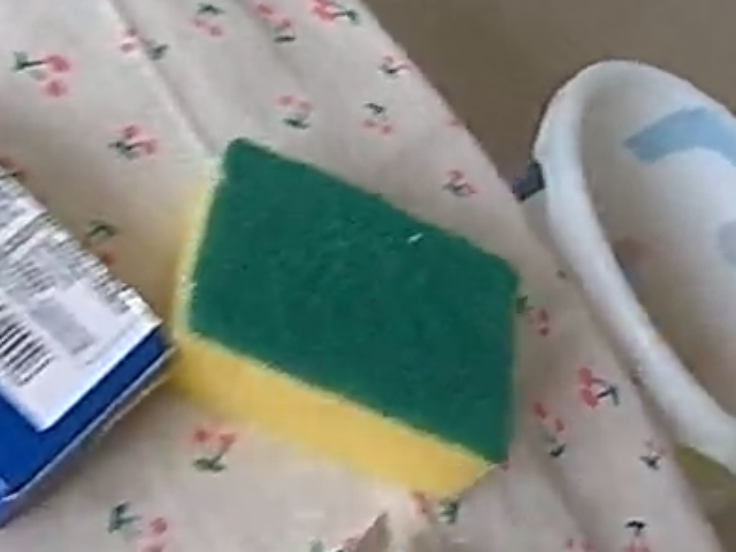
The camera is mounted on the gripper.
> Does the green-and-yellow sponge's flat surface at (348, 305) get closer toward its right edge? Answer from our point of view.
No.
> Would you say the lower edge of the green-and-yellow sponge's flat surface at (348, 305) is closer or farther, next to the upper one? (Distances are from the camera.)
Closer.
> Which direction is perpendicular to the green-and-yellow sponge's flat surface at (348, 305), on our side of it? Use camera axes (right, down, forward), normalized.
x=0.47, y=-0.46, z=-0.75
